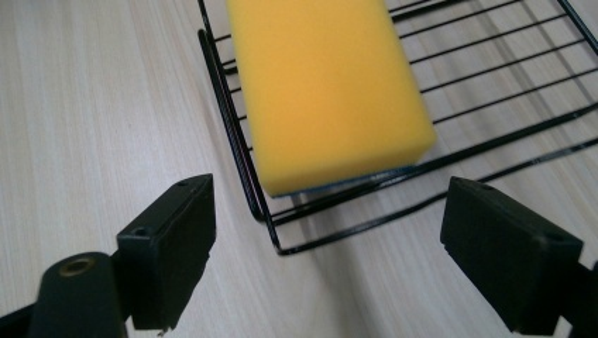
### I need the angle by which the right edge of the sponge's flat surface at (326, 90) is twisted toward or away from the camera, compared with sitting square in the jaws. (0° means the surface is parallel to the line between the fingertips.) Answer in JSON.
{"direction": "toward", "degrees": 4}

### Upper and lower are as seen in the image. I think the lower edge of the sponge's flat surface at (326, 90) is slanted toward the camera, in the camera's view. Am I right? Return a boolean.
true

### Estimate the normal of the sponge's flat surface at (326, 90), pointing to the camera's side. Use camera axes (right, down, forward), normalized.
[-0.06, -0.28, -0.96]

